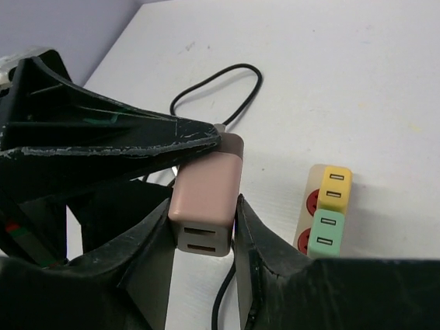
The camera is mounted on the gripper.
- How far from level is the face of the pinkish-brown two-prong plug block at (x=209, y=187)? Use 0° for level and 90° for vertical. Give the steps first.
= Normal (right, down, forward): [0.00, -0.59, -0.81]
Up: [-0.37, -0.51, -0.78]
Result: 22°.
